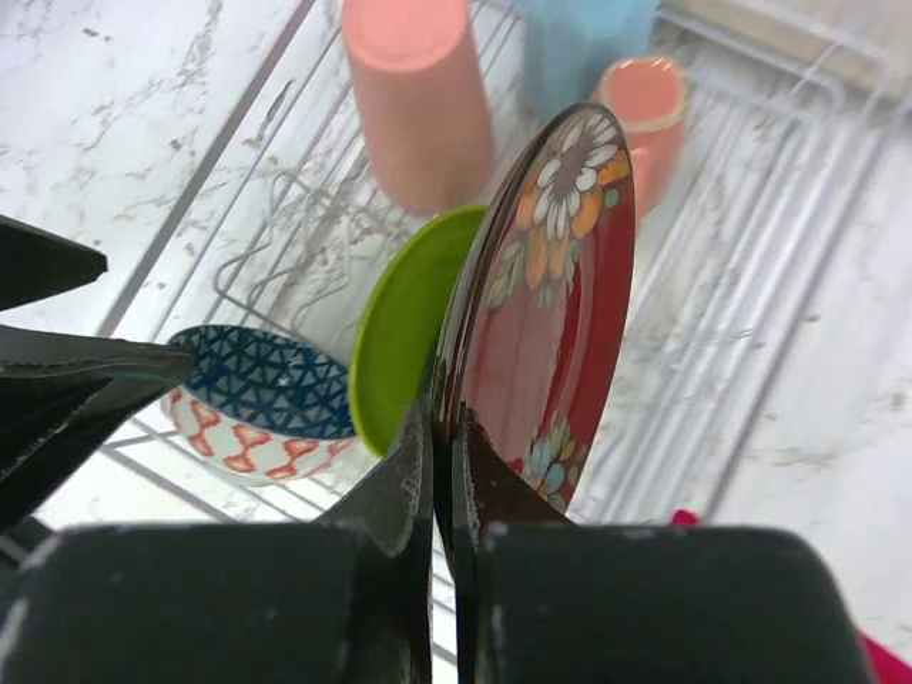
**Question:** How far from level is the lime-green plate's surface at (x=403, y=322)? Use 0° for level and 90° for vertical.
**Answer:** 56°

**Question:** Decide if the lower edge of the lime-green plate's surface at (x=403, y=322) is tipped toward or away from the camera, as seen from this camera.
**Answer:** away from the camera

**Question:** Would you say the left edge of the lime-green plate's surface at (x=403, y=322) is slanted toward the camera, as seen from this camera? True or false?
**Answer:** true

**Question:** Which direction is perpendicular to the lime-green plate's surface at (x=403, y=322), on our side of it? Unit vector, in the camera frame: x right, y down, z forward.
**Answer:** x=0.69, y=0.30, z=-0.66

